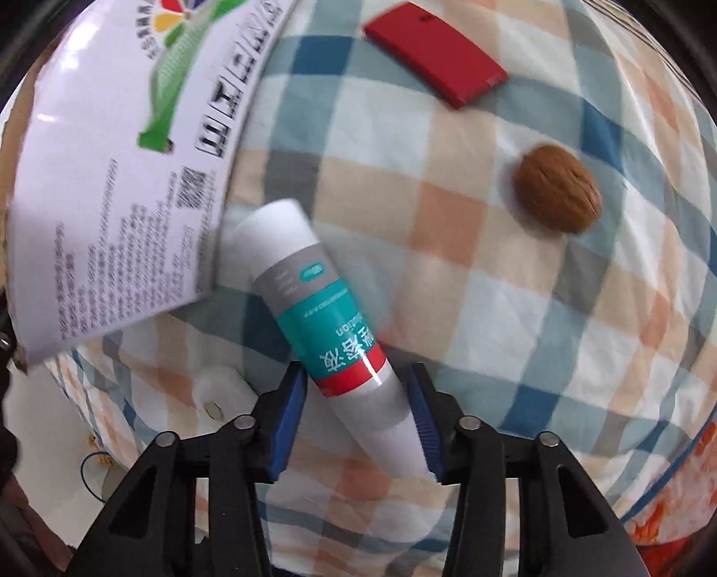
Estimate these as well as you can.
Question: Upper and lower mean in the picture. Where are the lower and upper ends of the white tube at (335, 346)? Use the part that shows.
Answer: (416, 480) and (262, 207)

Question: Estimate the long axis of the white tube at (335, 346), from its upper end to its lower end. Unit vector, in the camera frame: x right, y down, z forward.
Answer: [0.47, 0.88, 0.05]

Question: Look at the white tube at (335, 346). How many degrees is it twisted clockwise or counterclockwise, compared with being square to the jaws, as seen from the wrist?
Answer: CCW by 29 degrees

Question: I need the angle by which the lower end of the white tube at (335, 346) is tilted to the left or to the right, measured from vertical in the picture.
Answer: right by 30 degrees

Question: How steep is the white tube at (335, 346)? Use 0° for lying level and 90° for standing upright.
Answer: 0 degrees

